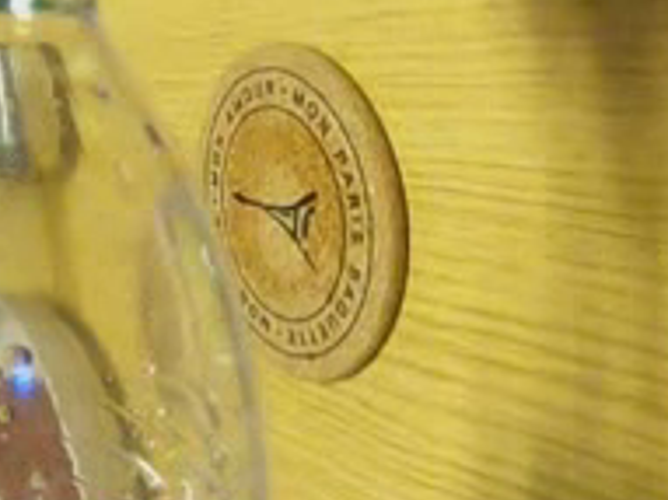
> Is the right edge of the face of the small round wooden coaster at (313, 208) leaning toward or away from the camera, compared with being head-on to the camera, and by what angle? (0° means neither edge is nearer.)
toward the camera by 50 deg
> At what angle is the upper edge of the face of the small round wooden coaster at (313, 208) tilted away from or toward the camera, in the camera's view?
toward the camera by 2 deg
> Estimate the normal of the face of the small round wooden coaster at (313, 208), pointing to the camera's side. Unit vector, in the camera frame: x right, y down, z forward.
x=-0.75, y=0.05, z=-0.66
